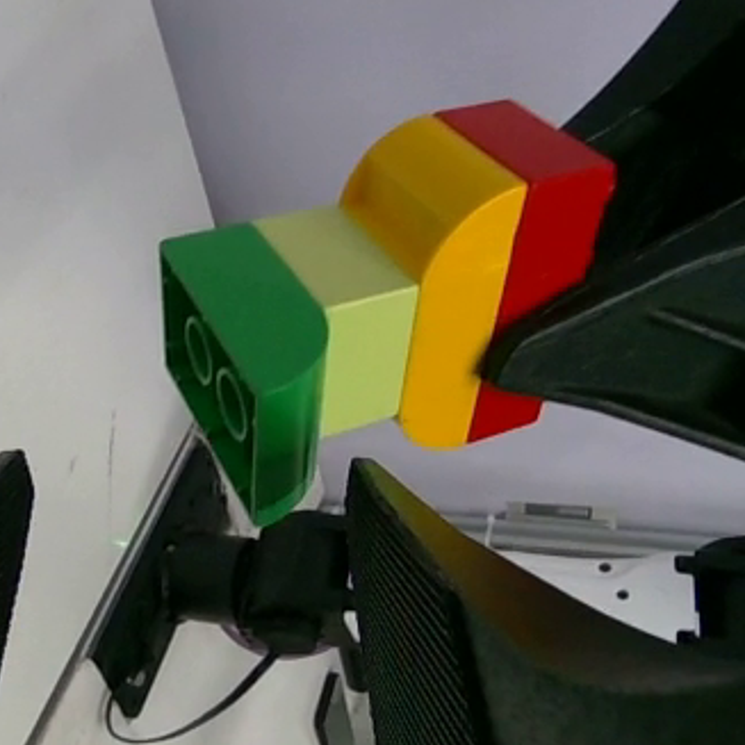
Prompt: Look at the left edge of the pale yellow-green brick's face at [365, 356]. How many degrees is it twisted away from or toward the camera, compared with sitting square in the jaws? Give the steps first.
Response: Normal (right, down, forward): (0.47, 0.57, -0.67)
Line between the fingertips: (0.99, 0.01, 0.16)
Result: toward by 21°

